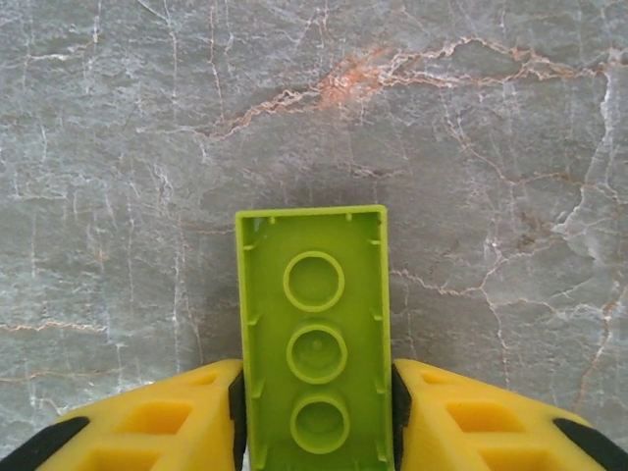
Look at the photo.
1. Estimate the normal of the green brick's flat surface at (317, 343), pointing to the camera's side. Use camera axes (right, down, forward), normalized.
(-0.03, 0.06, -1.00)
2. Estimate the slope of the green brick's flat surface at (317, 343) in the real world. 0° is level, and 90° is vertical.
0 deg.
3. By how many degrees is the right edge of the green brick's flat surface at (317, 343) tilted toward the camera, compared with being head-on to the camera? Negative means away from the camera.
1
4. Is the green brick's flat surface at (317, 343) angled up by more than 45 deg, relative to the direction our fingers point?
No.
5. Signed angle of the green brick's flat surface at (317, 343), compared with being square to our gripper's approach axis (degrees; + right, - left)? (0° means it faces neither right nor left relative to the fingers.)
-1
